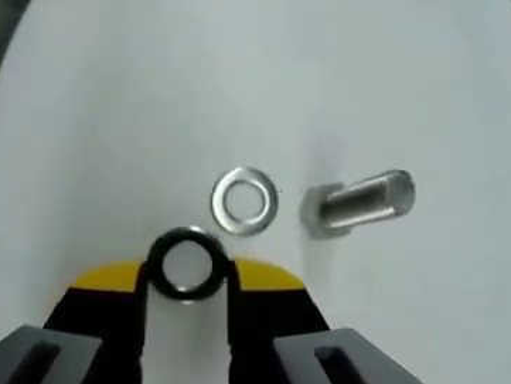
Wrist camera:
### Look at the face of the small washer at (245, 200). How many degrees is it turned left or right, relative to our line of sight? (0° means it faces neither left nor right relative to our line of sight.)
14° right

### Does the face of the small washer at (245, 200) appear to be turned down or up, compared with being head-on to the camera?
Up

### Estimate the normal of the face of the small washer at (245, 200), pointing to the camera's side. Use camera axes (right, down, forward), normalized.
(0.28, -0.16, -0.95)

